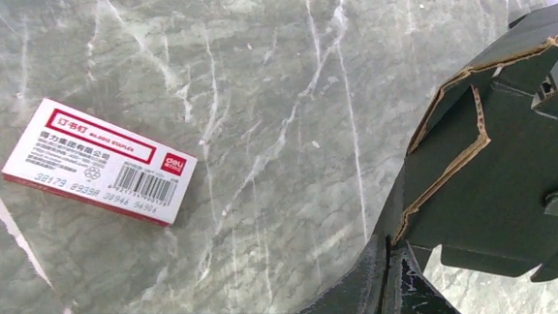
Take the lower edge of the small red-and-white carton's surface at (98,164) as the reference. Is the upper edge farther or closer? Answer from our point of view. farther
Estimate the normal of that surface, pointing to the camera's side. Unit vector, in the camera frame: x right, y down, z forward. (0.40, -0.24, -0.88)
